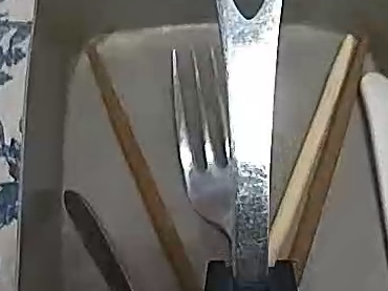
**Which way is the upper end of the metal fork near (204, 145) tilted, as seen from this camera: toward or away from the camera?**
Away from the camera.

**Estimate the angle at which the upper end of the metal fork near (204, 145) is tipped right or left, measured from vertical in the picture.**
Left by 7°.

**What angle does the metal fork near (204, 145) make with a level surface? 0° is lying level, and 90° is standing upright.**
0°.

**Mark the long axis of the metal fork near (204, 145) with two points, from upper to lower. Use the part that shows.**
(193, 45) and (216, 245)

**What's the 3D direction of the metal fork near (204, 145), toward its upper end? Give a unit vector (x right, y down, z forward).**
[-0.09, -0.87, 0.49]

